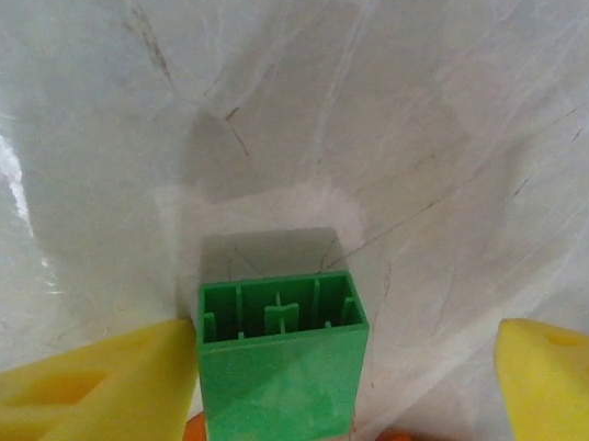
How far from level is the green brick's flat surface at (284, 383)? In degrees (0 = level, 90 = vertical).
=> 2 deg
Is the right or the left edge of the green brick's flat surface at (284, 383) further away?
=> right
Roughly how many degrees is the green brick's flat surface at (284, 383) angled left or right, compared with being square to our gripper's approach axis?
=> 12 deg right
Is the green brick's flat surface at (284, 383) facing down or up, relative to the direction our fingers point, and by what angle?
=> 5 deg down
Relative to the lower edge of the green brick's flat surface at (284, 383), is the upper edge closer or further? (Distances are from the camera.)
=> closer
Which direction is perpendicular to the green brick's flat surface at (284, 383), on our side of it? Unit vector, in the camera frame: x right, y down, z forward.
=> x=0.12, y=0.59, z=-0.80
